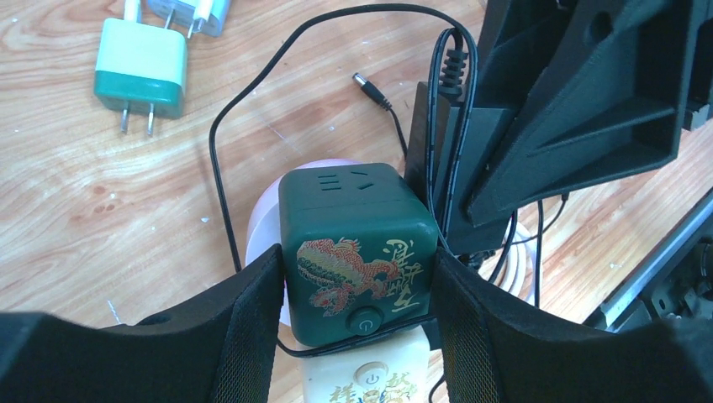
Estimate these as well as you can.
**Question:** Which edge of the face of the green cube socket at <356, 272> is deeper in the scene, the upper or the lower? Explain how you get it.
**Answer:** Normal (right, down, forward): x=0.18, y=0.28, z=-0.94
Result: The lower edge.

